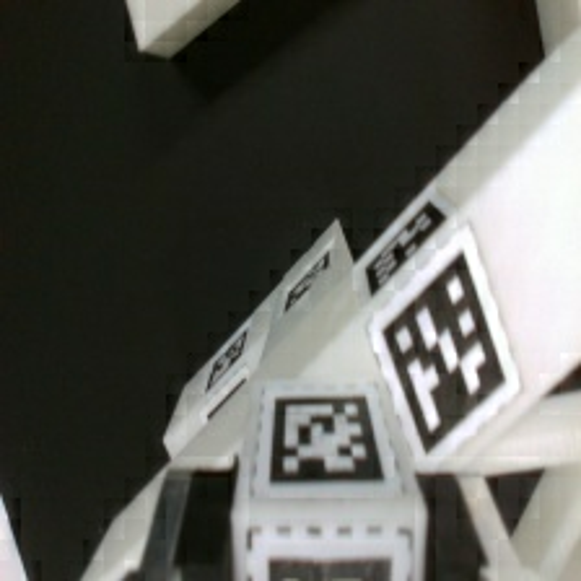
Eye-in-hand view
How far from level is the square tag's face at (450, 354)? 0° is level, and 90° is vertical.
2 deg
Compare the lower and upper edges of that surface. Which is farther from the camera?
lower
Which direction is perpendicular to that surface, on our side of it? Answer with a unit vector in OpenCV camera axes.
x=-0.07, y=0.22, z=-0.97
